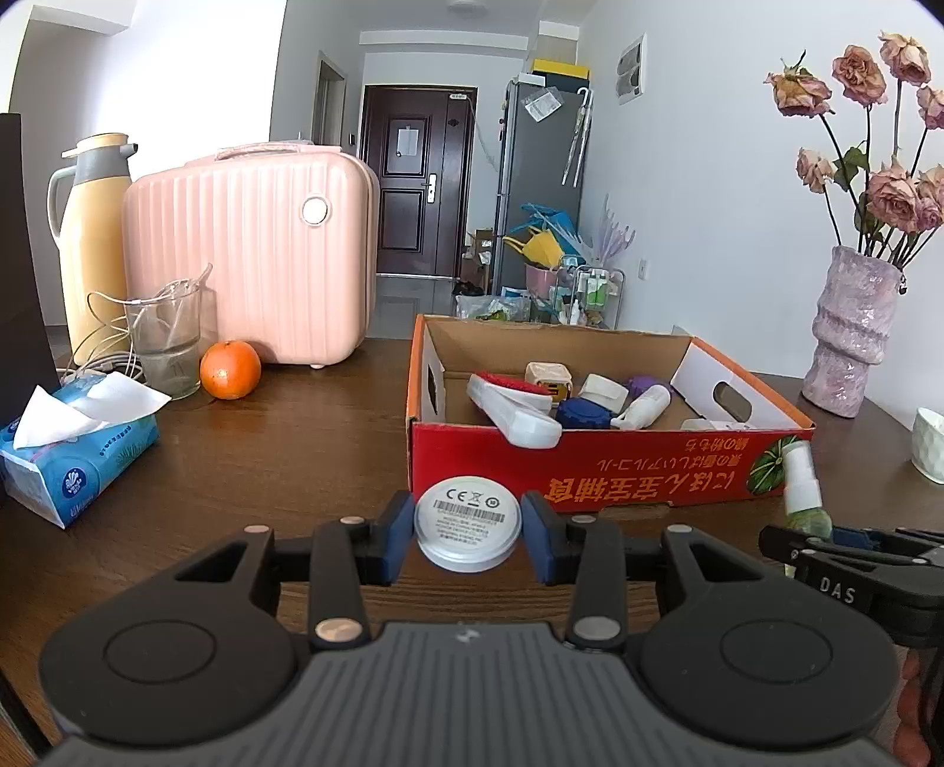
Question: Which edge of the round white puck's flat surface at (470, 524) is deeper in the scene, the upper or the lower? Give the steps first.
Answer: Normal (right, down, forward): [0.02, -0.75, -0.66]
Result: upper

